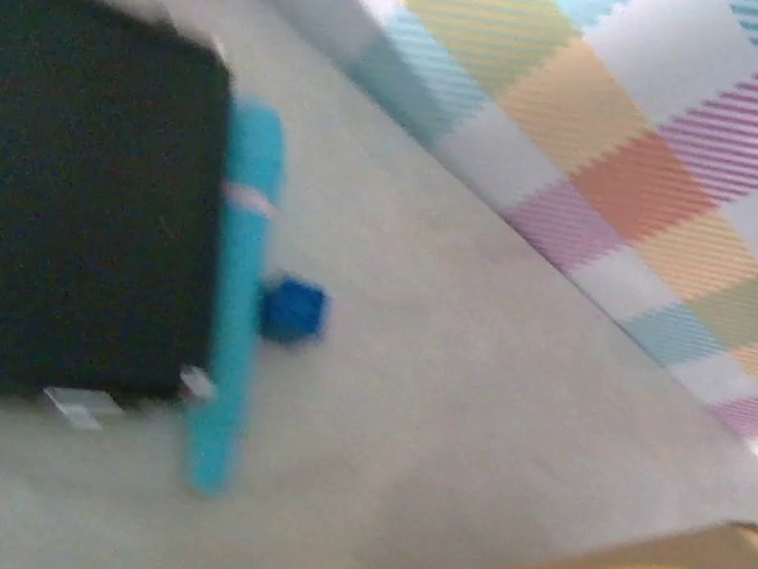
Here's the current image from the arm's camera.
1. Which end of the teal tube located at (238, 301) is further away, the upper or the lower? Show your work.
Ends: upper (268, 103); lower (209, 494)
Axis, lower to upper (right, down, forward): x=0.12, y=-0.95, z=0.30
Result: the upper end
